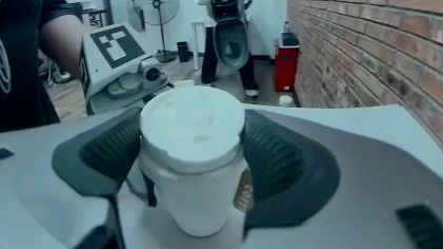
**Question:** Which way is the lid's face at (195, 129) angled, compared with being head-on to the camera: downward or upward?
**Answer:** upward

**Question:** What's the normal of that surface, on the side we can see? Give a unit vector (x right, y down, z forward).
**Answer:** [0.06, -0.46, -0.89]

